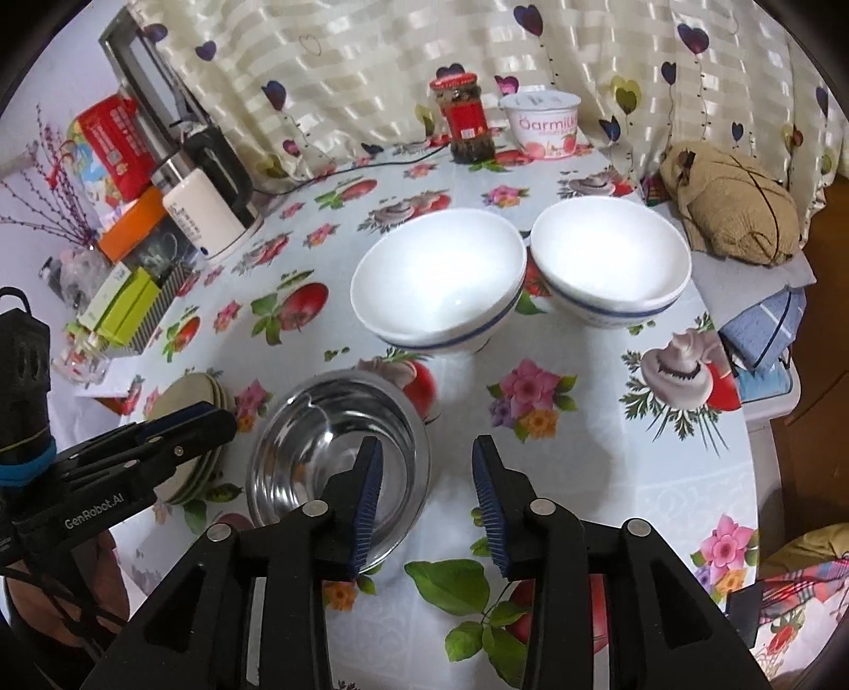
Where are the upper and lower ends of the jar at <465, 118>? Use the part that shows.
<452, 74> and <476, 162>
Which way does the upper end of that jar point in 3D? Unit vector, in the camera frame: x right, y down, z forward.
[-0.28, -0.55, -0.79]
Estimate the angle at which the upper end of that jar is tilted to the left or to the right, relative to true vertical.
1° to the right.
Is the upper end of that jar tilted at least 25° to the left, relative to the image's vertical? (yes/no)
No.
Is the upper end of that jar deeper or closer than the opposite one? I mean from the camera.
Closer.
